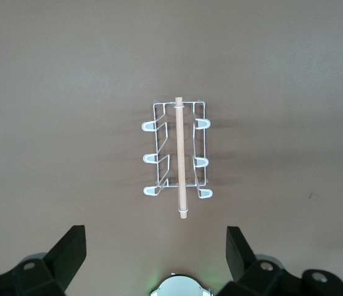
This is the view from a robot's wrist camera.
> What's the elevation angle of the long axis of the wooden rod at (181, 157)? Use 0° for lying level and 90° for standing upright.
1 degree
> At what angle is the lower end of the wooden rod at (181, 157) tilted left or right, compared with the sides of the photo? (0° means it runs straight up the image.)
2 degrees right
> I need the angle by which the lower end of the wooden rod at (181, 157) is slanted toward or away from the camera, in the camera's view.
14 degrees away from the camera
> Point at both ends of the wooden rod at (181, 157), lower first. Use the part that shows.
(183, 218) and (179, 97)
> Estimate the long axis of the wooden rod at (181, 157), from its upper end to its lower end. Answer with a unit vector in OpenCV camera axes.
(0.04, 0.98, 0.18)
